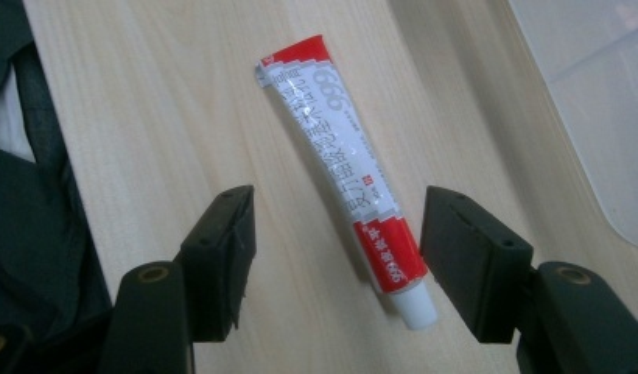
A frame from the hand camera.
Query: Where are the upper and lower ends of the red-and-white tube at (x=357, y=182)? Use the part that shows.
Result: (x=292, y=42) and (x=425, y=327)
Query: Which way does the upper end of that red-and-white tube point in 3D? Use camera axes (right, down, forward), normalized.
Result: (-0.40, -0.90, 0.16)
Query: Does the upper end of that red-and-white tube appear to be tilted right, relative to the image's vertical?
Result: nope
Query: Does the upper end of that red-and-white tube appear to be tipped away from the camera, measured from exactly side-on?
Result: yep
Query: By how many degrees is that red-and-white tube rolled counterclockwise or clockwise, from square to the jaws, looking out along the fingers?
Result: 26 deg counterclockwise
